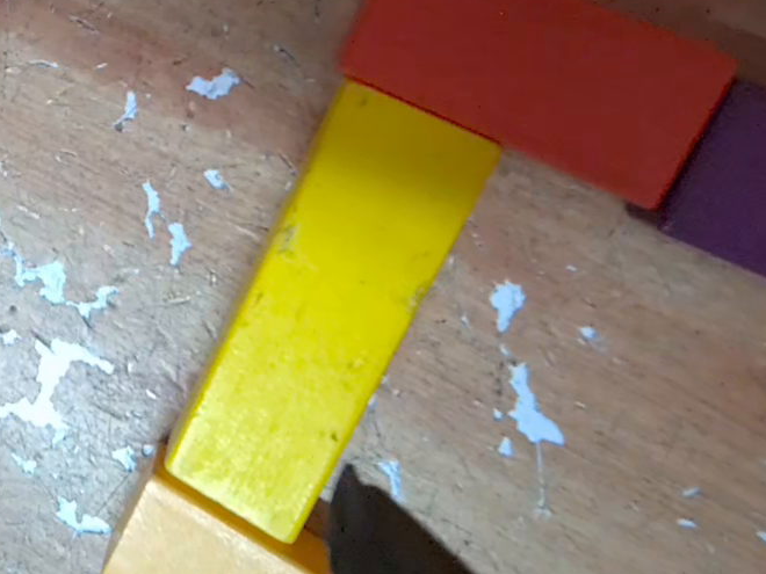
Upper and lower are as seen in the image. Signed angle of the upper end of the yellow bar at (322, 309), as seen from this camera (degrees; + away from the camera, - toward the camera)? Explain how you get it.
Ends: upper (411, 105); lower (230, 517)
Axis, lower to upper (right, down, forward): x=0.43, y=-0.88, z=-0.19
Result: -15
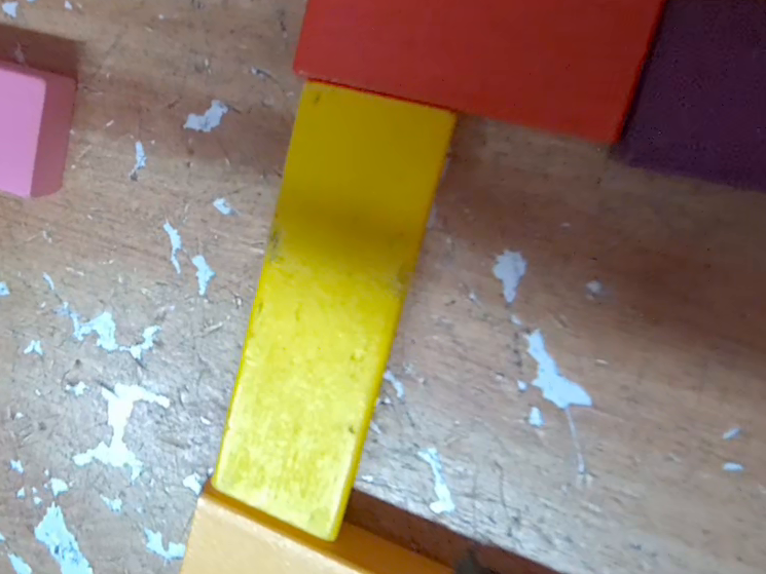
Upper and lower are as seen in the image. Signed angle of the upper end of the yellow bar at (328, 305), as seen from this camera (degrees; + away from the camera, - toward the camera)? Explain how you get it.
Ends: upper (383, 96); lower (271, 518)
Axis, lower to upper (right, down, forward): x=0.28, y=-0.93, z=-0.23
Result: -17
